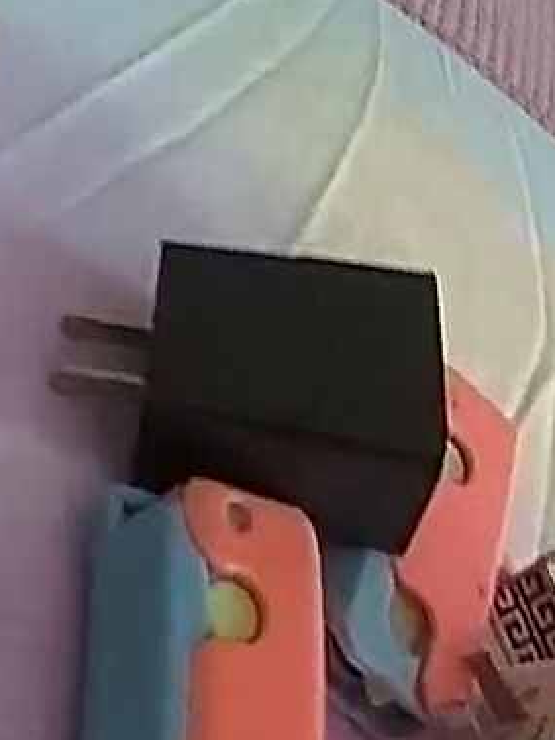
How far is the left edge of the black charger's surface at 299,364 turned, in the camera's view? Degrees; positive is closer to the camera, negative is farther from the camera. 11
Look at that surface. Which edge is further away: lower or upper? The upper edge
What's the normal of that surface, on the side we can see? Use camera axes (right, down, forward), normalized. x=0.14, y=-0.62, z=-0.77
